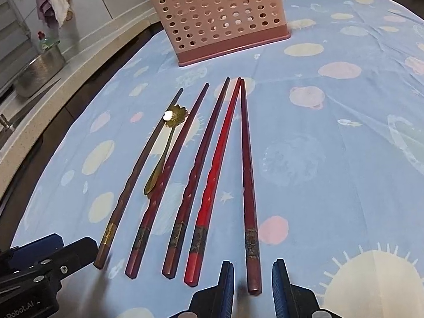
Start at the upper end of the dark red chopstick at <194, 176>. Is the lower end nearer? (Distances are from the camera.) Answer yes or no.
yes

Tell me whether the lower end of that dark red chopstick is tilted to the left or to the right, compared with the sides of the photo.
to the left

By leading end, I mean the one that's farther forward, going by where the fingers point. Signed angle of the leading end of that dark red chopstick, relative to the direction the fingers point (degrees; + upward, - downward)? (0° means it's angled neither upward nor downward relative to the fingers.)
42

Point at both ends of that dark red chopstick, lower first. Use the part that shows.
<167, 278> and <228, 77>

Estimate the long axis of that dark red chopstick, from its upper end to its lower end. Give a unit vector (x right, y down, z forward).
(-0.20, 0.72, -0.67)

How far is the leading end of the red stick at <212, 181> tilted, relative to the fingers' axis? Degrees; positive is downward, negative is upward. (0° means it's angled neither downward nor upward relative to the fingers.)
-42

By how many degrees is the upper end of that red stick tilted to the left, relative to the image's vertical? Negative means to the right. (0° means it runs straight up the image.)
-13

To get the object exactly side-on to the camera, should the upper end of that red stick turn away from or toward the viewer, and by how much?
turn it toward the viewer by 46 degrees

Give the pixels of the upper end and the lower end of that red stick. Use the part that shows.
<240, 77> and <190, 286>

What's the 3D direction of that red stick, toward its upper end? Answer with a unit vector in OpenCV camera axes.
(0.19, -0.72, 0.67)

